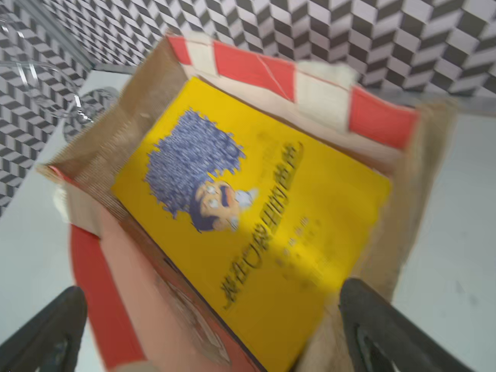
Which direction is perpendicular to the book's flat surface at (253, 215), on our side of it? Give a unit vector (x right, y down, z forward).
(-0.18, -0.22, -0.96)
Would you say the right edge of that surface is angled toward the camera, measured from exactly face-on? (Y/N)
Y
